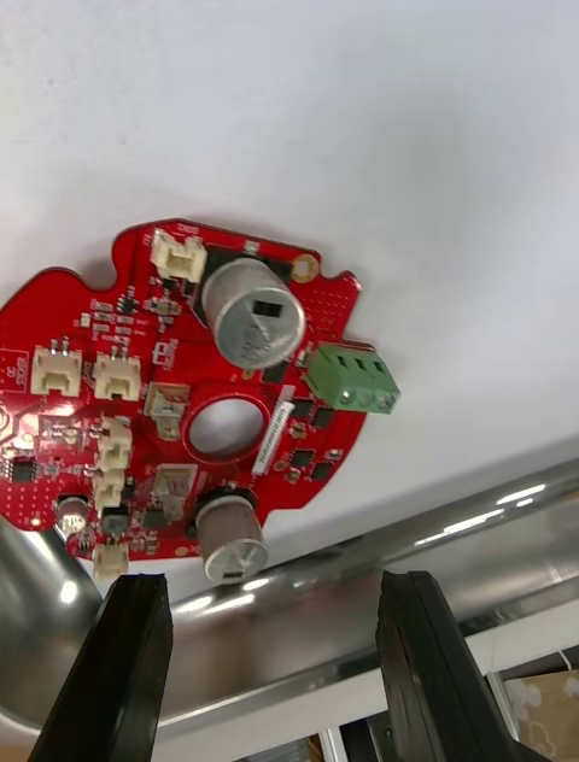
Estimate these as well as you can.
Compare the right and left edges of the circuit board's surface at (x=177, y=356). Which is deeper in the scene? Right.
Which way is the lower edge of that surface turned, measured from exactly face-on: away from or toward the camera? Away.
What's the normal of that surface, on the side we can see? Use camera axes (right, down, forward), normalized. x=0.35, y=0.51, z=-0.79
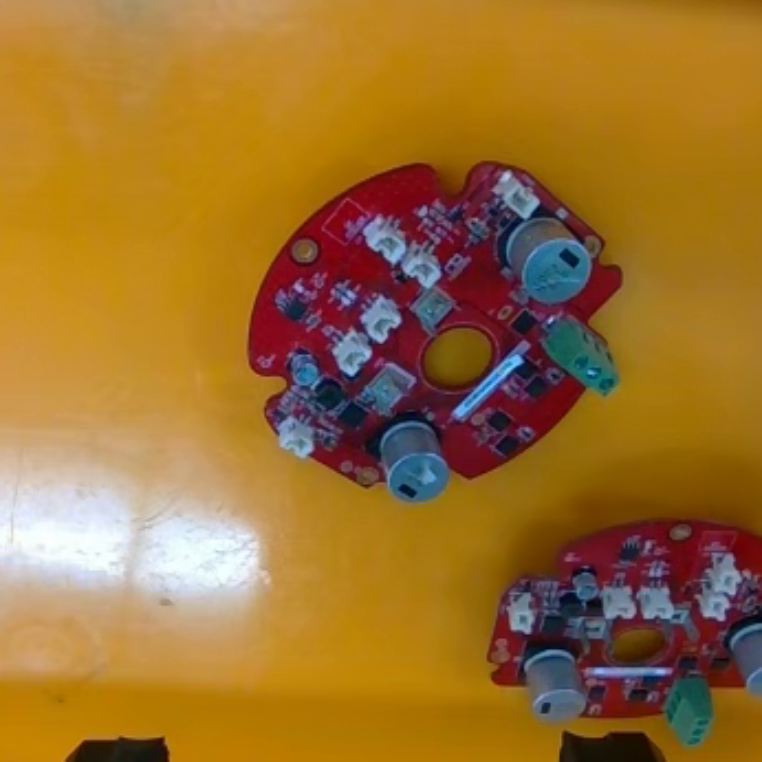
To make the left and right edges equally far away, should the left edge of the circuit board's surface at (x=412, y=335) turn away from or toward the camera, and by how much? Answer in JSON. {"turn": "away", "degrees": 13}
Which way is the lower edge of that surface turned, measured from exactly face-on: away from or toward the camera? Away.
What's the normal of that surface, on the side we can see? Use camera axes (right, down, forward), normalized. x=0.17, y=0.52, z=-0.84
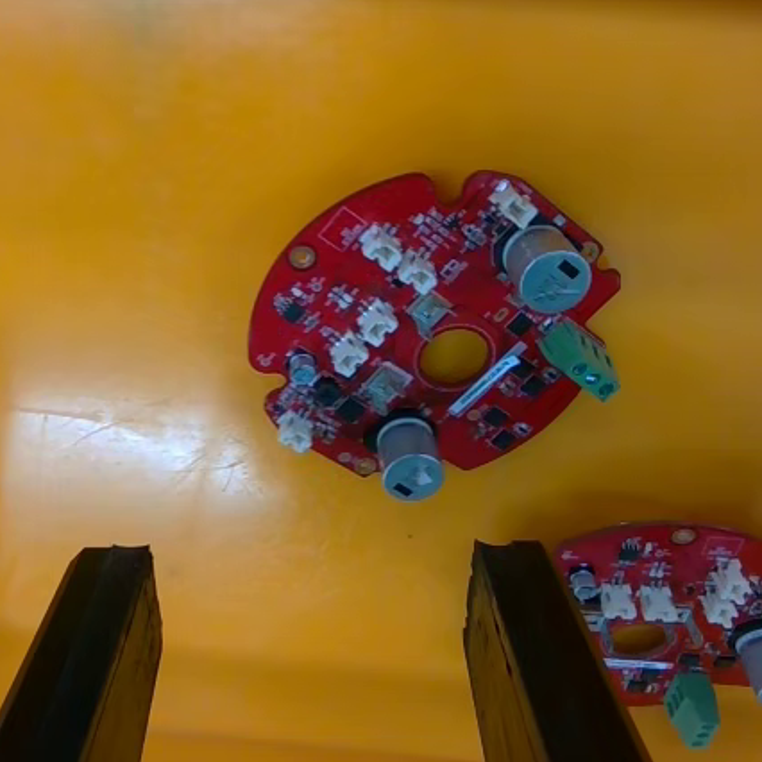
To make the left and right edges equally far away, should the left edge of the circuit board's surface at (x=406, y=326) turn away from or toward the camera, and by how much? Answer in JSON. {"turn": "away", "degrees": 12}
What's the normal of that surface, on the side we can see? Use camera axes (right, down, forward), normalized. x=0.14, y=0.61, z=-0.78
